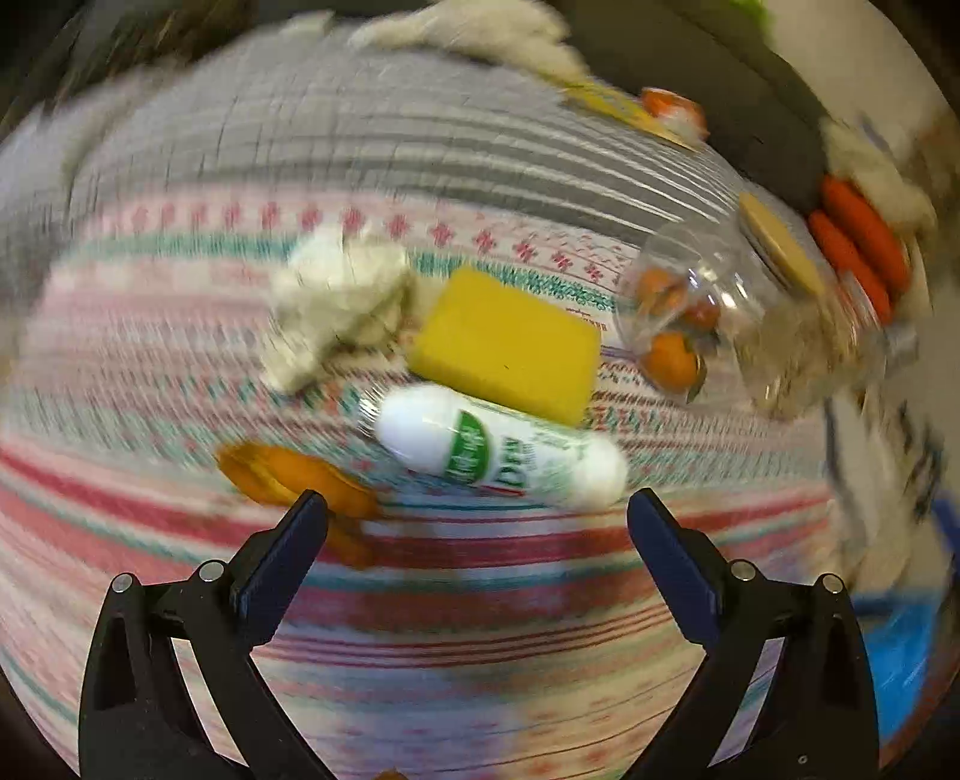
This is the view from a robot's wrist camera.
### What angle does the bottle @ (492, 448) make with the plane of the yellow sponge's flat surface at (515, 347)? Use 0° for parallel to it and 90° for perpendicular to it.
5°

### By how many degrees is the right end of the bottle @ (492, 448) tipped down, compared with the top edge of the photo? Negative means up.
17

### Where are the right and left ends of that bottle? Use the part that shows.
(625, 485) and (359, 406)

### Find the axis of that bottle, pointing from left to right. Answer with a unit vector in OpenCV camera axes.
[0.96, 0.30, 0.02]

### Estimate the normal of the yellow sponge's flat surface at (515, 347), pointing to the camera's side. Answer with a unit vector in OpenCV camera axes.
[0.24, -0.38, -0.89]

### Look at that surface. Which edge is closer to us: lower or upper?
Lower

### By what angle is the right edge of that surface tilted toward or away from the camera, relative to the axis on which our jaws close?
13° away

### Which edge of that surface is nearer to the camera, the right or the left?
Left

